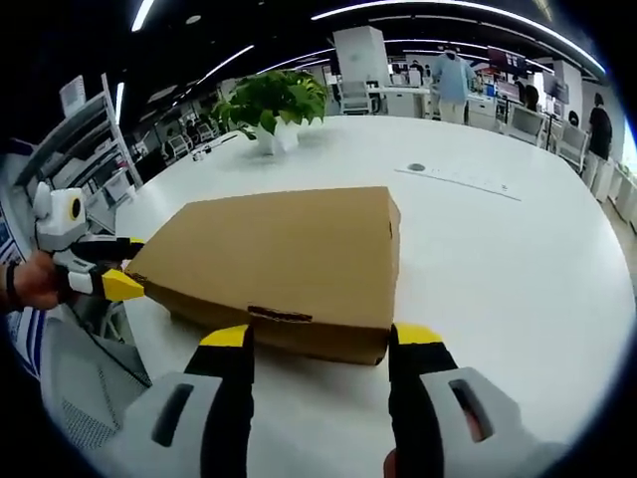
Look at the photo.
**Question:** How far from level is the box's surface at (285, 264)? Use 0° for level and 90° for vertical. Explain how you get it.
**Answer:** Normal (right, down, forward): x=-0.20, y=-0.74, z=-0.64
Up: x=-0.20, y=-0.72, z=-0.66
Result: 2 degrees

